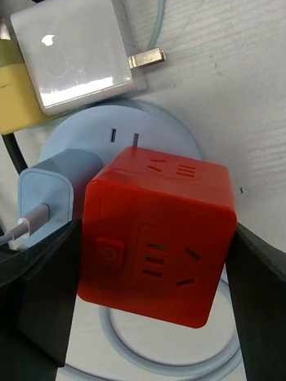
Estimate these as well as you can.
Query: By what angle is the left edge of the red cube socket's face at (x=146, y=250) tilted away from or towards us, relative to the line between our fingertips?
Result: 7 degrees away
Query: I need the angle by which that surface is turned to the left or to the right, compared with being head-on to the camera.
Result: 10 degrees left
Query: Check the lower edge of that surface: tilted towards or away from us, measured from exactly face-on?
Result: Away
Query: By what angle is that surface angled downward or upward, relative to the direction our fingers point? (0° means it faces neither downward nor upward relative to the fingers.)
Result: 32 degrees up
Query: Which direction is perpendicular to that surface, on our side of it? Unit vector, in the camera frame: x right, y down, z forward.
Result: (-0.16, 0.31, -0.94)
